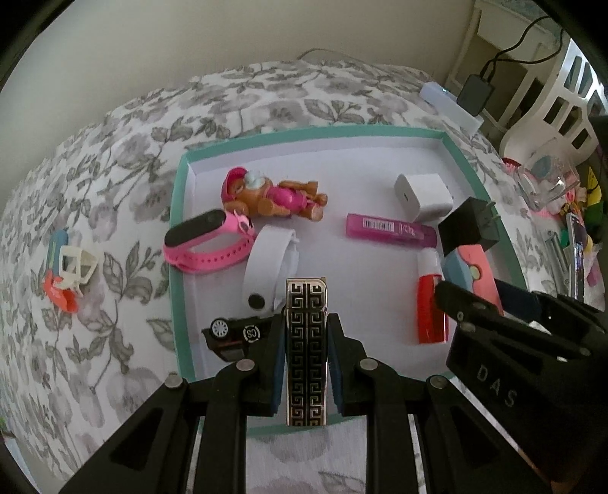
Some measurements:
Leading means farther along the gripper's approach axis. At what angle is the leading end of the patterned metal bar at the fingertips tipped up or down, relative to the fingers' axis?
62 degrees up
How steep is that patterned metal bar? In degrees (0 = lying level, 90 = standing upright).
7 degrees
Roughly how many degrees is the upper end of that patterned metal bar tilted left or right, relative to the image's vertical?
1 degree right
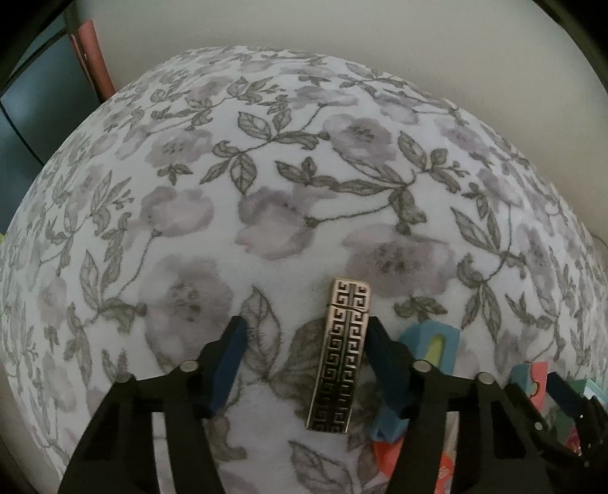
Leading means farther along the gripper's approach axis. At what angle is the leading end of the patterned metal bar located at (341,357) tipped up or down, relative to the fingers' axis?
53 degrees up
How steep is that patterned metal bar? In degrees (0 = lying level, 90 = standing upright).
0 degrees
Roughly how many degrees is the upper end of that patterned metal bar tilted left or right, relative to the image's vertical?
10 degrees right
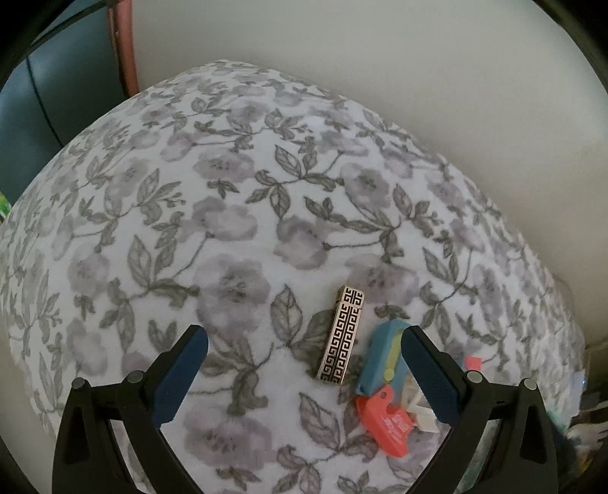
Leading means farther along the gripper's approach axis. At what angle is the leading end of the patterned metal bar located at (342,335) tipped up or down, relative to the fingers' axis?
47 degrees up
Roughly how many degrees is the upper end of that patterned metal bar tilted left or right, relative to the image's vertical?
13 degrees right
